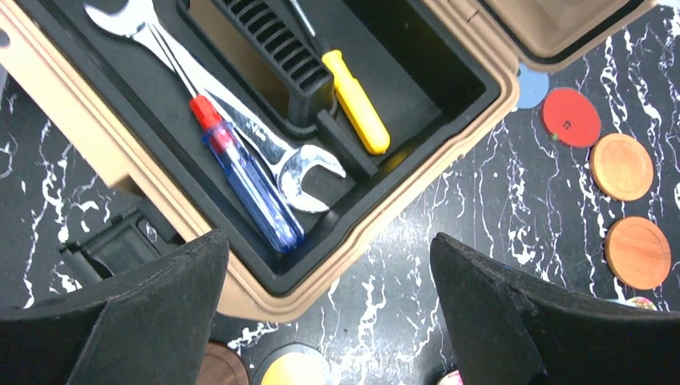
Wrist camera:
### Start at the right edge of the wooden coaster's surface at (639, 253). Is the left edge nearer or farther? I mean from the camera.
nearer

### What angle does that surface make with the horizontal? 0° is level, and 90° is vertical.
2 degrees

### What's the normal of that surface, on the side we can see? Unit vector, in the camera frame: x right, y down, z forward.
[0.15, -0.15, -0.98]

